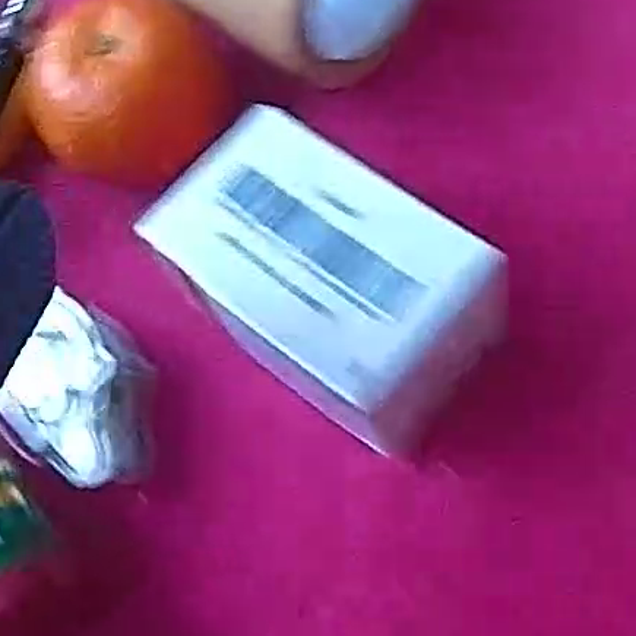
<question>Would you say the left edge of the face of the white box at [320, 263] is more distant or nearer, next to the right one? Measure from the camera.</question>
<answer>more distant</answer>
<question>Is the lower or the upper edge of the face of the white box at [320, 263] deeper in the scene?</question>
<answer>upper</answer>
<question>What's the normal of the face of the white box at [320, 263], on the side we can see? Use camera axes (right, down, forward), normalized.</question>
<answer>(-0.17, -0.34, -0.92)</answer>
